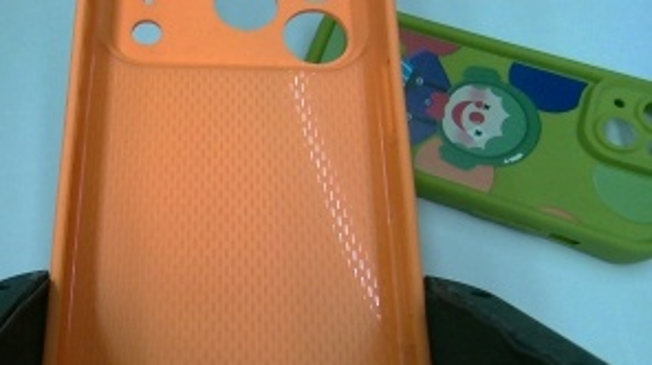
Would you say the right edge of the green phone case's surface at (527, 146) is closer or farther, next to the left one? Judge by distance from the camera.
farther

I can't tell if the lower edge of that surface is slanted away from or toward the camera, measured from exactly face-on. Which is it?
toward the camera

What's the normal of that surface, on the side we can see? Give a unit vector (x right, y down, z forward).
[0.22, -0.43, -0.87]

